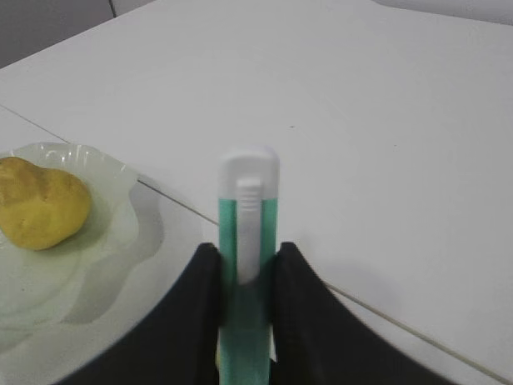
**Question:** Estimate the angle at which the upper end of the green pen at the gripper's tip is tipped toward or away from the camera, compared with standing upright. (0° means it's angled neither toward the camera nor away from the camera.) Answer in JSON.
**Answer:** {"direction": "away", "degrees": 23}

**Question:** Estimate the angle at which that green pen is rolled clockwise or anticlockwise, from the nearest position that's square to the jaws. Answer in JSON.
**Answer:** {"direction": "clockwise", "degrees": 1}

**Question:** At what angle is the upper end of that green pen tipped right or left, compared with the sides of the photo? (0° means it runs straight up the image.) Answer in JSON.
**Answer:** {"direction": "right", "degrees": 1}

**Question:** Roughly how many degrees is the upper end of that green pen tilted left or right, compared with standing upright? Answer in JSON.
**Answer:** {"direction": "right", "degrees": 10}

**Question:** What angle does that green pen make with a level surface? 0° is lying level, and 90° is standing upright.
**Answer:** 65 deg

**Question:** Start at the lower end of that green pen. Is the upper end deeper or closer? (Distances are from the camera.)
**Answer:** Closer

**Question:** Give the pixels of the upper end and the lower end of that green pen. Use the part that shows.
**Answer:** (248, 146) and (244, 384)

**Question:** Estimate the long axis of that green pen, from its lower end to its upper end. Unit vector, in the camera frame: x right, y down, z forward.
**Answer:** [0.02, -0.94, -0.34]

